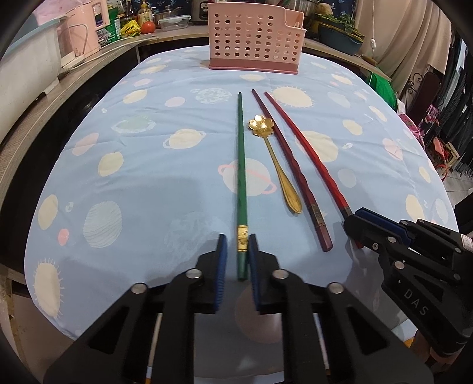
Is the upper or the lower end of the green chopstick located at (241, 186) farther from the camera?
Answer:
The upper end.
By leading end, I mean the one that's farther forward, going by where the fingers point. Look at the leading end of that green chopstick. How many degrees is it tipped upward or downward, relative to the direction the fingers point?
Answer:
Upward by 43°.
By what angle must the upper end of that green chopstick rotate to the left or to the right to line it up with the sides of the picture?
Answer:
Turn it to the right by 1°.
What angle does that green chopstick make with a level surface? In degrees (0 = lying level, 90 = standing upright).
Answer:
0°.
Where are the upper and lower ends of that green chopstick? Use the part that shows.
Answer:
(239, 92) and (242, 280)
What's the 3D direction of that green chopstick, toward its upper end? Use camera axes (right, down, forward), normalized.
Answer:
[0.00, -0.85, 0.53]
